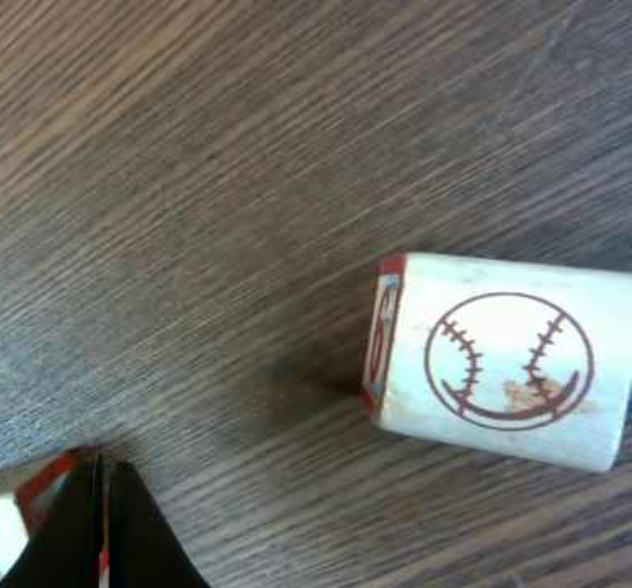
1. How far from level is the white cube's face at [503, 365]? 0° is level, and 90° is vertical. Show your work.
Normal (right, down, forward): [0.01, 0.00, -1.00]
Up: [0.02, 0.00, -1.00]
Result: 1 degree
